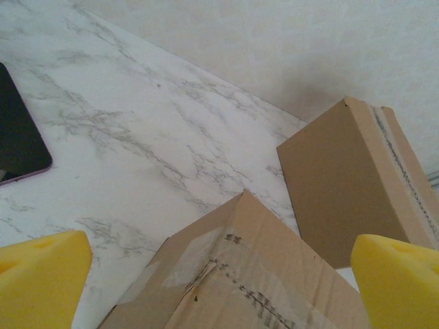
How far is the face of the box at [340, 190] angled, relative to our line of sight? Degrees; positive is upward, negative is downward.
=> 0
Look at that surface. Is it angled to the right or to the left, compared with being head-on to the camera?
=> to the left
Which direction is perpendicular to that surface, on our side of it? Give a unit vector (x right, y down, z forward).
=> (-0.86, -0.06, -0.50)
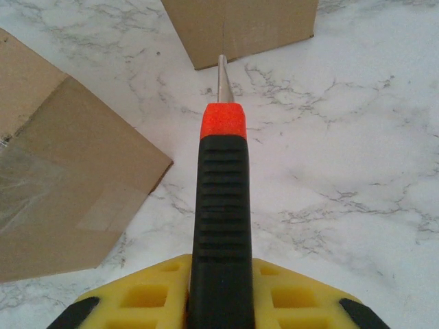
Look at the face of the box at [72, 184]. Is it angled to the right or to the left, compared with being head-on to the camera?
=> to the right
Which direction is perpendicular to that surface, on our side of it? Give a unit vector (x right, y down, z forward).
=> (0.84, 0.48, -0.27)
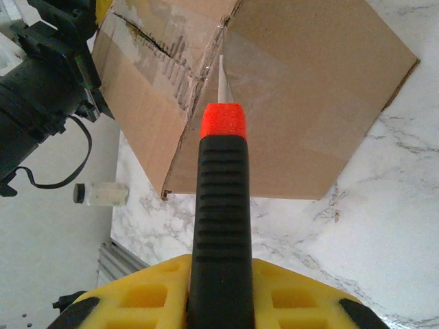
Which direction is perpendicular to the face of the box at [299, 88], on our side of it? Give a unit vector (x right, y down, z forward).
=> (0.47, 0.58, -0.67)
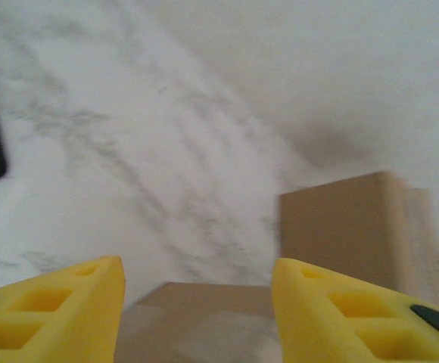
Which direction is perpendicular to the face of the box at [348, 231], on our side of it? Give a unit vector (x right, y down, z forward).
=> (-0.77, -0.25, -0.59)
